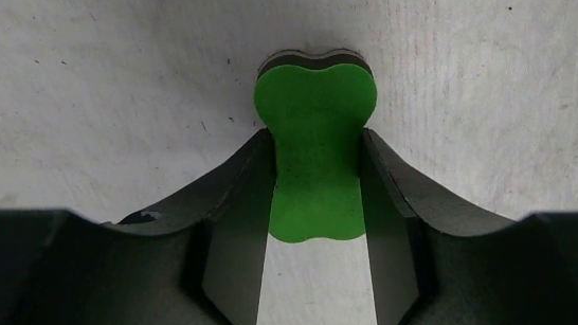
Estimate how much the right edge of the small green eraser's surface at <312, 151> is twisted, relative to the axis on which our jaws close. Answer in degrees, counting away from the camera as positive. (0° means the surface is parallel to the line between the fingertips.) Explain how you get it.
Normal (right, down, forward): x=-0.05, y=0.56, z=-0.83
Line between the fingertips: x=1.00, y=0.01, z=-0.08
Result: 1
